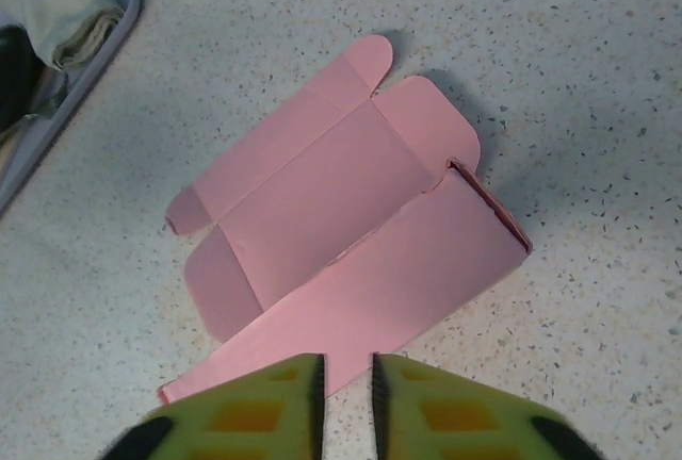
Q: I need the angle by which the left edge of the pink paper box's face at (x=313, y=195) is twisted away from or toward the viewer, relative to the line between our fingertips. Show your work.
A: Normal (right, down, forward): (-0.36, -0.18, -0.91)
Line between the fingertips: (1.00, -0.01, -0.01)
Result: away by 20°
